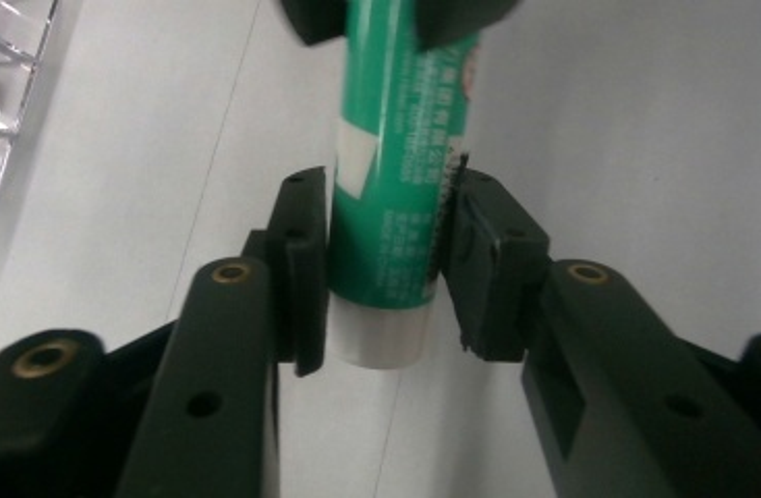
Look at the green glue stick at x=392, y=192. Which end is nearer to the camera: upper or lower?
Upper.
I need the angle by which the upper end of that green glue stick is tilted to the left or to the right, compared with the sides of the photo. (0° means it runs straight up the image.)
Right by 8°.
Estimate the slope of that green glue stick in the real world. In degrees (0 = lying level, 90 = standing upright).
26°.
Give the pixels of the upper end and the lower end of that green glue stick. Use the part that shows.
x=417, y=1 and x=368, y=365
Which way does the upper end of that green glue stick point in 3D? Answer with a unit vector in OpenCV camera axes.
x=0.12, y=-0.94, z=-0.30
